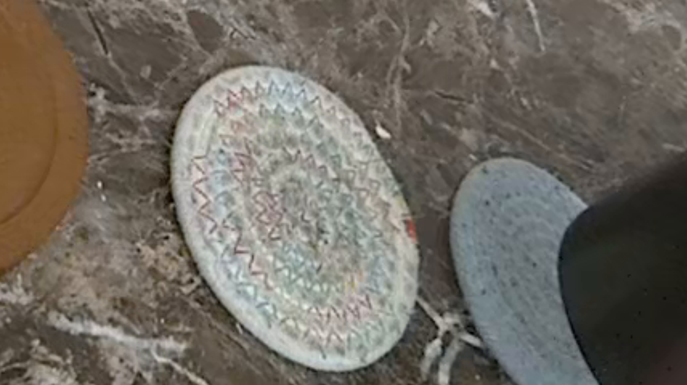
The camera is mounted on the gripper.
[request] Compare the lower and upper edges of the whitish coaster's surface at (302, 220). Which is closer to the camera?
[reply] Lower
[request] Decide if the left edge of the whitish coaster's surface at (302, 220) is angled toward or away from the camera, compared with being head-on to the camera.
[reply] Toward
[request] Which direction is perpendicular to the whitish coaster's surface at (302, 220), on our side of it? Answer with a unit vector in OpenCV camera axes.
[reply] (0.64, -0.41, -0.65)
